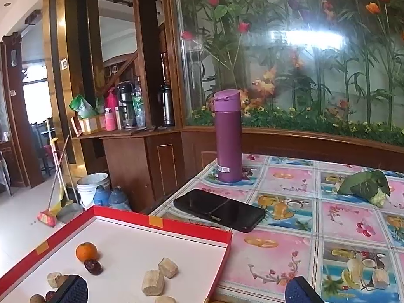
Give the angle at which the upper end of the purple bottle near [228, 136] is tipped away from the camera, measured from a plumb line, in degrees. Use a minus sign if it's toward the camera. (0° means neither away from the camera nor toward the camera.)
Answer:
1
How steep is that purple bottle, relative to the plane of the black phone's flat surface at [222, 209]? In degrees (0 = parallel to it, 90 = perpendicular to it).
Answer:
86 deg
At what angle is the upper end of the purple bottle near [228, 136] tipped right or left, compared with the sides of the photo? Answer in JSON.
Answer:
{"direction": "left", "degrees": 4}
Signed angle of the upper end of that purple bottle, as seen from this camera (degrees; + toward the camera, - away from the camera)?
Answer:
12
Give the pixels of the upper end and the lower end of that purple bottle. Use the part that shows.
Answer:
[224, 89] and [230, 183]
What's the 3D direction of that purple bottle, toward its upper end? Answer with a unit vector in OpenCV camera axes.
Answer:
[-0.08, -0.96, -0.25]
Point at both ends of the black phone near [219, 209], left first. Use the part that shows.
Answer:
[175, 195] and [262, 225]
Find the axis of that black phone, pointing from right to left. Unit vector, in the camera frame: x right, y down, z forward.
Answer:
[-0.80, -0.14, 0.58]
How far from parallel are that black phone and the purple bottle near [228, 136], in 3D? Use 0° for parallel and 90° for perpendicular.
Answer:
86 deg
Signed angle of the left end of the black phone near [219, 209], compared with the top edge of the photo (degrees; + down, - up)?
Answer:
-19
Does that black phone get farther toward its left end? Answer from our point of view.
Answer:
yes
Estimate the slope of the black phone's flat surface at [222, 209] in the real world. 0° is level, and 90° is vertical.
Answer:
1 deg
